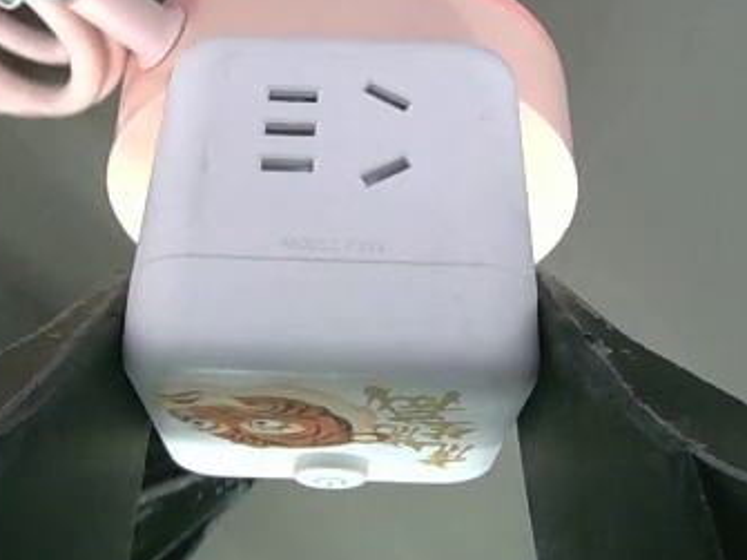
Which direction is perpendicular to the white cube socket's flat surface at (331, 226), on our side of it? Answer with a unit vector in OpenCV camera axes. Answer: (0.04, -0.45, -0.89)
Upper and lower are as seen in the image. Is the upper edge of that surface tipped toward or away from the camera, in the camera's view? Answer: away from the camera
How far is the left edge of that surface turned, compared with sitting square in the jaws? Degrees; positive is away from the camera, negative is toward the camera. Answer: -1
